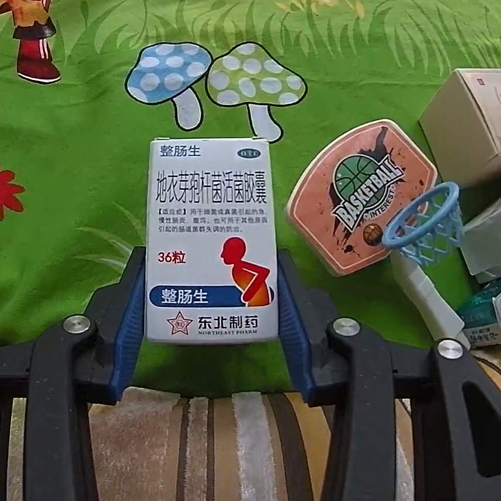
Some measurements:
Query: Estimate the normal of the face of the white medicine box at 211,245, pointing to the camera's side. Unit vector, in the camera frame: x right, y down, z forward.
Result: (0.11, -0.15, -0.98)
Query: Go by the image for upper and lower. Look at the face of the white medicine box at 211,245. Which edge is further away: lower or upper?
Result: the upper edge
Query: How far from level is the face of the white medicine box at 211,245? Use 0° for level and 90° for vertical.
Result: 4°
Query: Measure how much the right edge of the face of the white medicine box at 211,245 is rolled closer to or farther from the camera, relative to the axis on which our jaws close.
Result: closer to the camera by 1°
